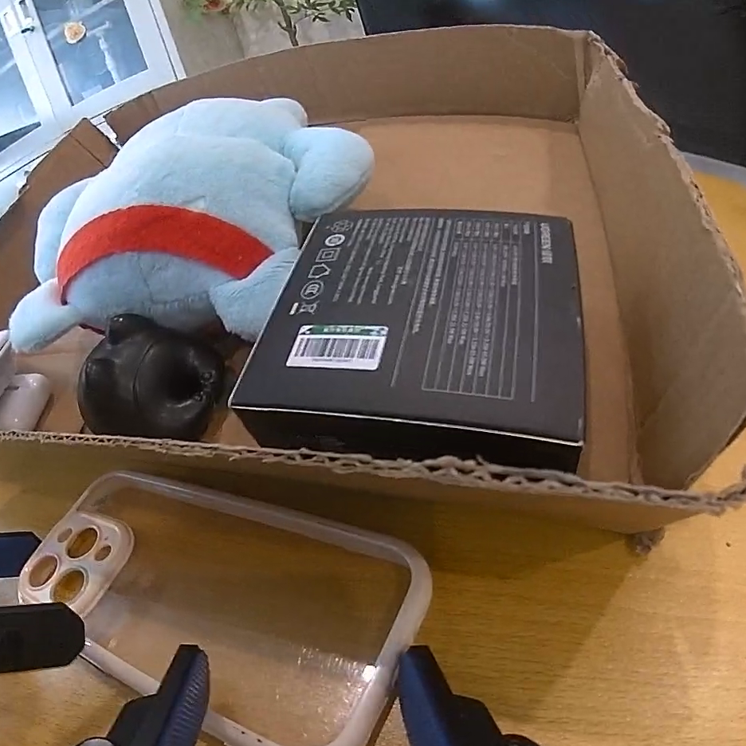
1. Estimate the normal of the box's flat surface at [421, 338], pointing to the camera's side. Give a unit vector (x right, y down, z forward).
x=-0.20, y=-0.62, z=-0.76
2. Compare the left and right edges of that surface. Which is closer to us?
The right edge
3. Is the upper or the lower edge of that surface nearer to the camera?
The lower edge
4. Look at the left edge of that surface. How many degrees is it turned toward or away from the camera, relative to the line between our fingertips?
Away from the camera by 19 deg
